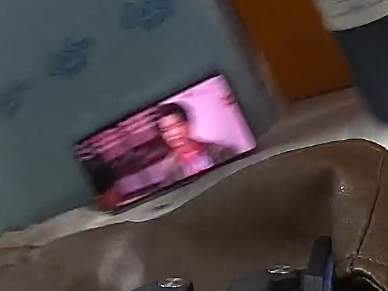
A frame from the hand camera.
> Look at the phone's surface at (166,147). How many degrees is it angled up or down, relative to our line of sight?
15 degrees down
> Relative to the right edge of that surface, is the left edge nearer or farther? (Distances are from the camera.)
farther
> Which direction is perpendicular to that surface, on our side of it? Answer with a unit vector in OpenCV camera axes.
x=-0.33, y=0.24, z=-0.91
